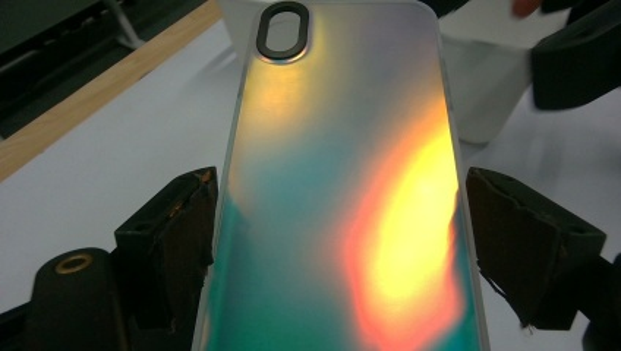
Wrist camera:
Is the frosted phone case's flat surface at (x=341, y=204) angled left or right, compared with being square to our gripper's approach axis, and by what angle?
3° left.
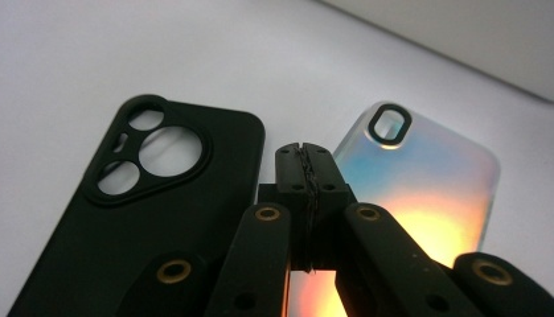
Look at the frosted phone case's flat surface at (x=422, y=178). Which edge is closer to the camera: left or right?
The left edge.
